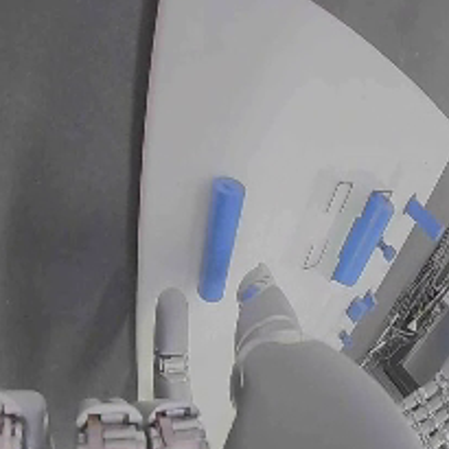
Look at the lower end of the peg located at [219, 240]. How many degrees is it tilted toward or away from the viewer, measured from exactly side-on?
35 deg away from the viewer
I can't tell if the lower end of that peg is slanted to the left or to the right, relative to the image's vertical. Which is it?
To the left
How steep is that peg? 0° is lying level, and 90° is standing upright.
2 deg
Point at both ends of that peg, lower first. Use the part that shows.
[209, 301] and [230, 177]
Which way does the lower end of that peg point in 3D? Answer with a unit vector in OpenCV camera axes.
x=-0.19, y=0.83, z=0.52
